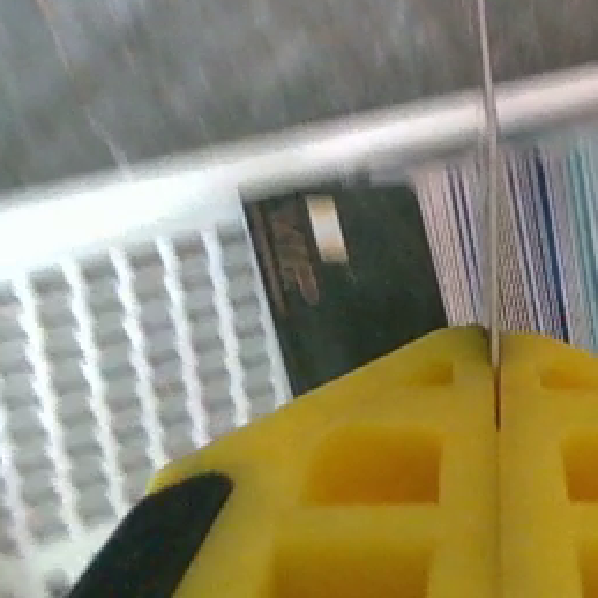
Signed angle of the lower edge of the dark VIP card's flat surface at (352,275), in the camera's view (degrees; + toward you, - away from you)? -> -25
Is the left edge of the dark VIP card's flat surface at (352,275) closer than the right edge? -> No.
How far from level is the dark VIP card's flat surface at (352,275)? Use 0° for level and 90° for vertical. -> 38°.
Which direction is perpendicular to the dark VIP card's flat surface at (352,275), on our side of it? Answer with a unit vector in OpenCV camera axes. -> (-0.35, 0.42, -0.84)
